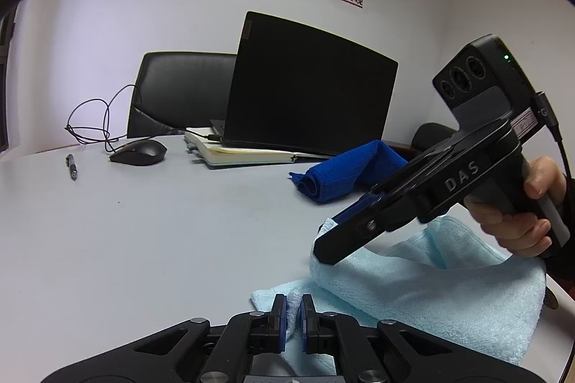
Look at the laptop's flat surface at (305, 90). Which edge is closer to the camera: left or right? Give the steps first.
Normal (right, down, forward): (0.38, 0.37, -0.85)
Result: left
